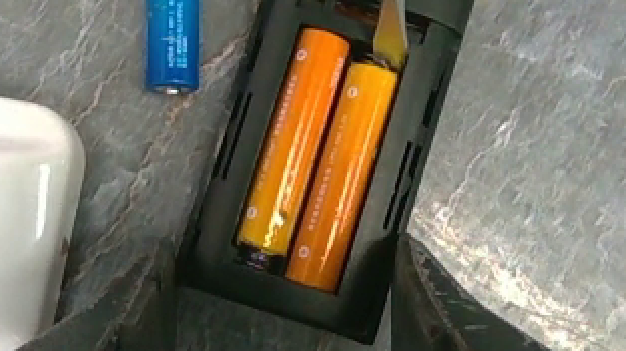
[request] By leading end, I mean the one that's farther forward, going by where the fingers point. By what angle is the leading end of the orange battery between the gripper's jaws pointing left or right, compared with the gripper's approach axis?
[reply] right by 20 deg
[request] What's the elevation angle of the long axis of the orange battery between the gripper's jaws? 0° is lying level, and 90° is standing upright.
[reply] 2 deg
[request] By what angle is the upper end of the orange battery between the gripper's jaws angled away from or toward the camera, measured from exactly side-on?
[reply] away by 5 deg
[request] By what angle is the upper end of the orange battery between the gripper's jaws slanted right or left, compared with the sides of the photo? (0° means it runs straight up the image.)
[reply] right by 16 deg
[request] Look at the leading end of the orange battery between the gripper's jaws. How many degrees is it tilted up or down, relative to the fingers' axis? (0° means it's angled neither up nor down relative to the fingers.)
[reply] up by 35 deg
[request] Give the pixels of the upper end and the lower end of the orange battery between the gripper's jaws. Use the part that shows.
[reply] (x=375, y=64) and (x=310, y=286)
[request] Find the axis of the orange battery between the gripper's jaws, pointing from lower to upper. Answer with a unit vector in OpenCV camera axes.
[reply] (0.28, -0.96, 0.08)
